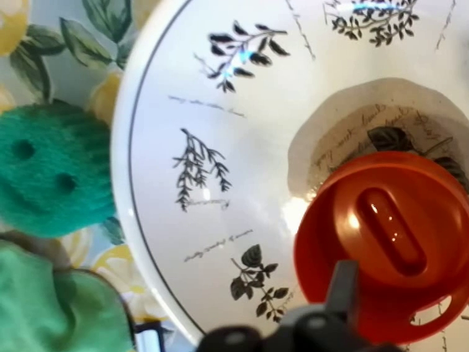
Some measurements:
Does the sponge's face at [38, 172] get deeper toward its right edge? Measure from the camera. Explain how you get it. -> Normal (right, down, forward): x=-0.38, y=0.22, z=-0.90
Result: no
